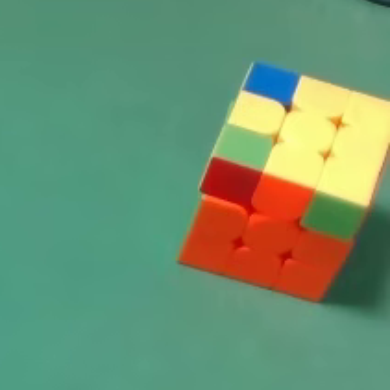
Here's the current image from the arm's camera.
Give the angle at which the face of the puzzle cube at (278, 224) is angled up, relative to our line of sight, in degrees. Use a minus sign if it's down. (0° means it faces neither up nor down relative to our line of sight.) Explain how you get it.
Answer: Normal (right, down, forward): (-0.20, 0.70, -0.69)
Result: -46
